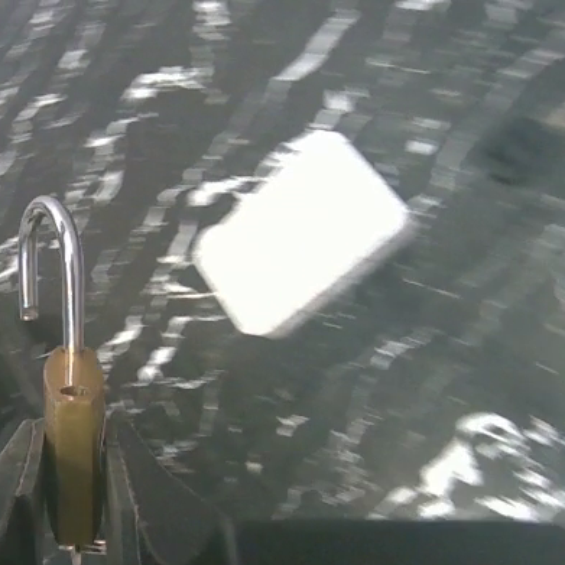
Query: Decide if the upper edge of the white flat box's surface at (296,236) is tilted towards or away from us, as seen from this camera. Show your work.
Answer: Normal (right, down, forward): (-0.41, -0.17, -0.89)
Result: Away.
